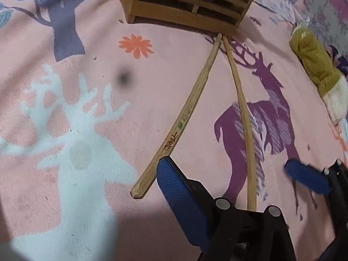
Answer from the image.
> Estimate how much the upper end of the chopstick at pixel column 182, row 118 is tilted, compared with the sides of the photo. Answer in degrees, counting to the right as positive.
28
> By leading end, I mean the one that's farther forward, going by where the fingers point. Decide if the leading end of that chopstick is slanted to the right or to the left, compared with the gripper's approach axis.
To the right
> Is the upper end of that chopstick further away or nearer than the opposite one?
Further away
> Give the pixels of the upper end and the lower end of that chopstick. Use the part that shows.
column 220, row 33 and column 132, row 197
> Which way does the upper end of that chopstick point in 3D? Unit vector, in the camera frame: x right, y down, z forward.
x=0.41, y=-0.69, z=0.60
